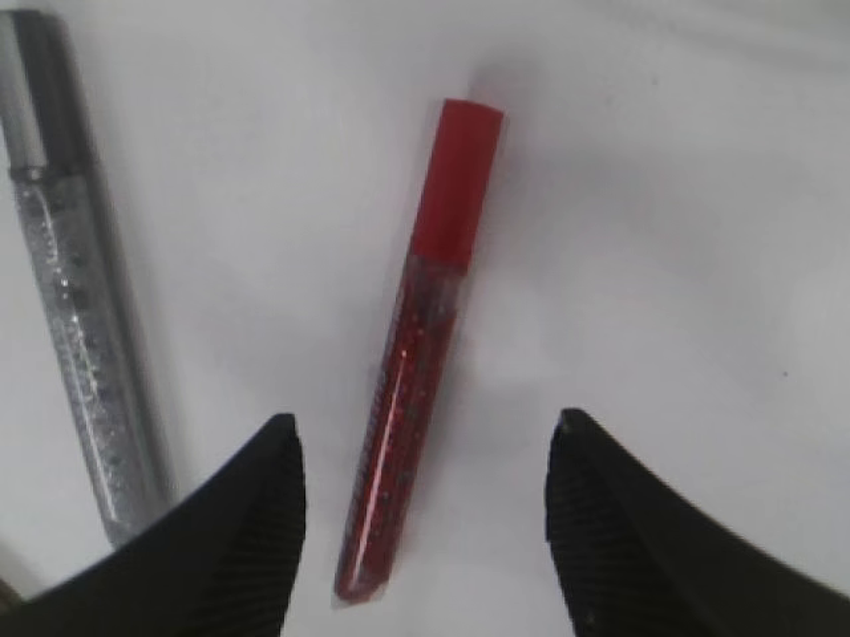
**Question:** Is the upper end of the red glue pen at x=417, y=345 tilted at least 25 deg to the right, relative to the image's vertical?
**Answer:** no

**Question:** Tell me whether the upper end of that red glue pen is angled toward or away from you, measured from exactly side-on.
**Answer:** toward me

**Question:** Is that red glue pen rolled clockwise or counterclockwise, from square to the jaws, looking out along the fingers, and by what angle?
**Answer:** clockwise by 13 deg

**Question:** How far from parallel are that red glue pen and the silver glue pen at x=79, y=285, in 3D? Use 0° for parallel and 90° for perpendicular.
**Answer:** 17 deg

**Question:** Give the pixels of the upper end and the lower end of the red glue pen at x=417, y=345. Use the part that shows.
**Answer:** x=477, y=103 and x=353, y=605

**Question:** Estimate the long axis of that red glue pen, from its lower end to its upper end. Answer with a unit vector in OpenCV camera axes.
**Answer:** (0.22, -0.91, -0.35)

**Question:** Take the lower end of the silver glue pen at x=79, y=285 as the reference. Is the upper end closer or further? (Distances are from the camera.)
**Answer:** closer

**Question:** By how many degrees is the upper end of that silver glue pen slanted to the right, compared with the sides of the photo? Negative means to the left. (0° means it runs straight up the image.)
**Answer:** -13

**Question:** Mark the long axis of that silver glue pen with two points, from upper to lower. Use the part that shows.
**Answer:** x=18, y=11 and x=136, y=539

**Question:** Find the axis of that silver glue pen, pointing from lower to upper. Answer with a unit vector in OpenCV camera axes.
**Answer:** (-0.07, -0.95, -0.32)

